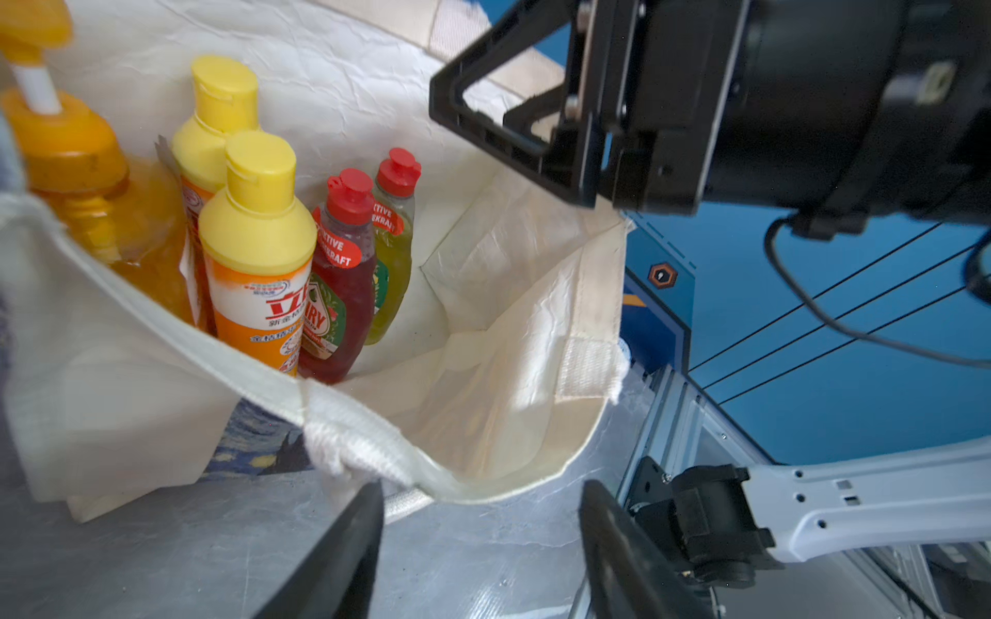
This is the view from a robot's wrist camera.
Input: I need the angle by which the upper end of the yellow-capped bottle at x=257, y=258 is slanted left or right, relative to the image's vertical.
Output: left by 3°
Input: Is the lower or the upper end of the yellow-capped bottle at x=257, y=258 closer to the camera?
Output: upper
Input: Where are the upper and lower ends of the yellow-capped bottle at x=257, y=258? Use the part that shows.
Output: x=250, y=129 and x=263, y=379
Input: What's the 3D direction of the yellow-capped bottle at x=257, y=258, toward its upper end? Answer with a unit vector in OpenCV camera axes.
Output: [0.36, -0.72, -0.59]
